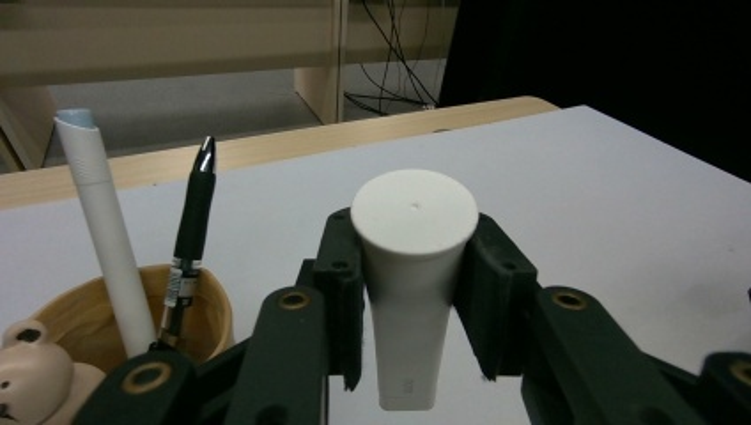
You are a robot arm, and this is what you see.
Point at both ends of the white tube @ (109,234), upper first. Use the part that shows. (74,109) and (143,352)
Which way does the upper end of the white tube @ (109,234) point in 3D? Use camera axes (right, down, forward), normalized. (-0.10, -0.96, -0.25)
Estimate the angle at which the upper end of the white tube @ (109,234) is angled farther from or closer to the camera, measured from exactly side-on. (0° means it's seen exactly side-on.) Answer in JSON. {"direction": "closer", "degrees": 12}
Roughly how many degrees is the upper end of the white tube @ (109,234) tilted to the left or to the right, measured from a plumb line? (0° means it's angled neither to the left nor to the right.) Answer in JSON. {"direction": "right", "degrees": 8}
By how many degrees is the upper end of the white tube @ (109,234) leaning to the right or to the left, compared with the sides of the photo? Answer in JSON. {"direction": "left", "degrees": 16}
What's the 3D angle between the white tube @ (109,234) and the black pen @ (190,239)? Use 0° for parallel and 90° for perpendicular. 27°
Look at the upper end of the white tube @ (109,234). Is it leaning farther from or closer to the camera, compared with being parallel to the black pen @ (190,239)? closer
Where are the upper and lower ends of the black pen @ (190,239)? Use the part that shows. (211,137) and (168,348)
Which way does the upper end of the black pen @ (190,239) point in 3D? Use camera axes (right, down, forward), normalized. (0.12, -0.98, 0.17)
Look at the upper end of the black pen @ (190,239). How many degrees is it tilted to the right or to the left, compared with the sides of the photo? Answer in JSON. {"direction": "right", "degrees": 11}
